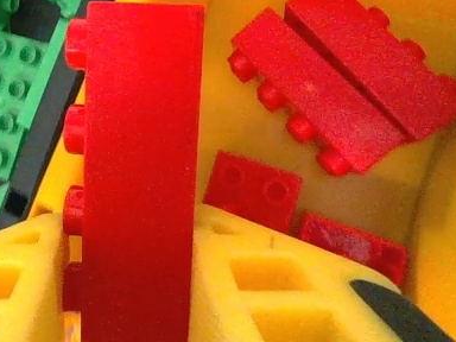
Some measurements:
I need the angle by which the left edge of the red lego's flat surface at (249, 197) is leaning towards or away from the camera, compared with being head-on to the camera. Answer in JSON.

{"direction": "away", "degrees": 2}

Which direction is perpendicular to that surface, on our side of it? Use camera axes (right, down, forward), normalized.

[-0.08, -0.02, -1.00]

